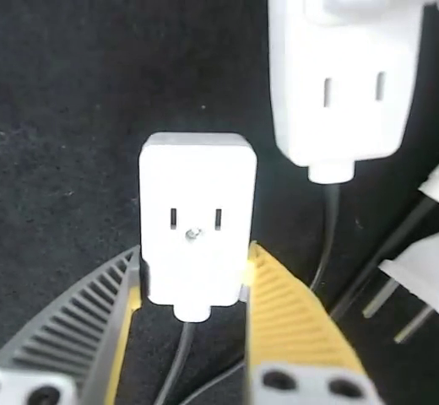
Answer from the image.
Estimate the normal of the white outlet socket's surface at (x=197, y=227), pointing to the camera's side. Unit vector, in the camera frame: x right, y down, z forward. (0.10, 0.43, -0.90)
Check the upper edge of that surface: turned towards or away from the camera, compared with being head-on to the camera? towards
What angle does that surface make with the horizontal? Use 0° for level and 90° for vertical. 1°
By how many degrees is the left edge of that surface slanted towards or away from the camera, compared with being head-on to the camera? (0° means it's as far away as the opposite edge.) 3° towards
